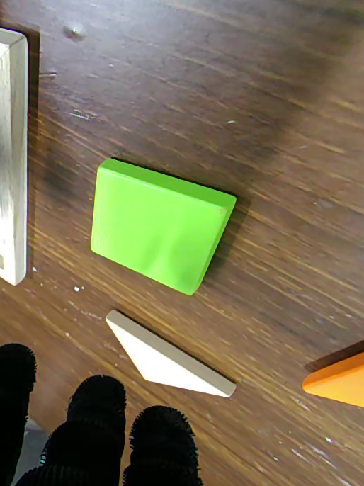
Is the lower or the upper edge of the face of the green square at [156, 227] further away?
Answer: The lower edge.
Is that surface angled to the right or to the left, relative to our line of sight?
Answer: To the left.
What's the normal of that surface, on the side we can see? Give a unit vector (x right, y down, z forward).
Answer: (-0.42, 0.58, -0.70)
